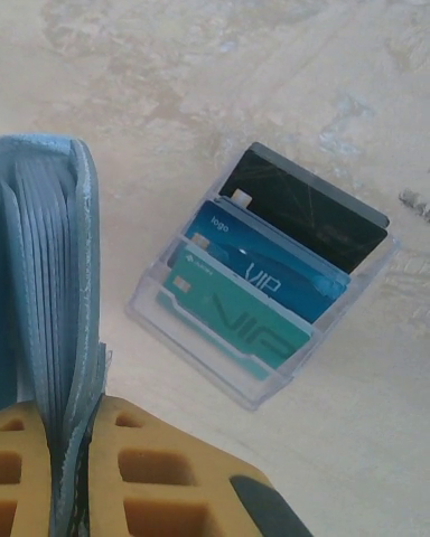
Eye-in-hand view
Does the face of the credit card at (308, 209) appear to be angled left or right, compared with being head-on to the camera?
Left.
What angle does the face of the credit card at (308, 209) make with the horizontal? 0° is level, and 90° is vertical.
46 deg.
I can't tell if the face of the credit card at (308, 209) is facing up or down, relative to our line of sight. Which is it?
Down.
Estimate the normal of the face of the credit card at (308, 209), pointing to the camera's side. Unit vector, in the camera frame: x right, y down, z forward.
(-0.31, 0.30, -0.90)
